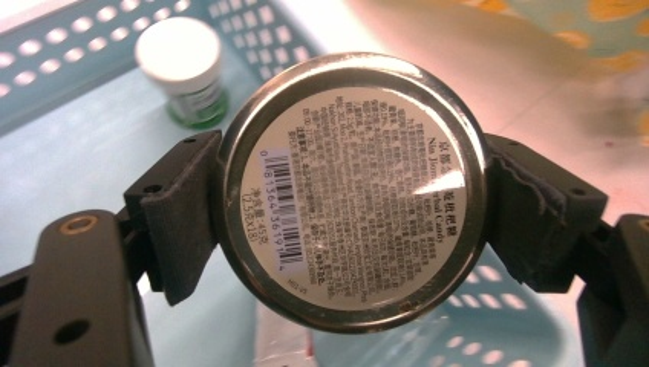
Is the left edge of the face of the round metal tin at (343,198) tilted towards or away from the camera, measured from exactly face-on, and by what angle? towards by 4 deg
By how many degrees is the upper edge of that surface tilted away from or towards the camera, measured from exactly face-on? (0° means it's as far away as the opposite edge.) towards by 7 deg
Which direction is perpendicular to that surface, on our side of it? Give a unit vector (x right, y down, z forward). [0.01, 0.08, -1.00]
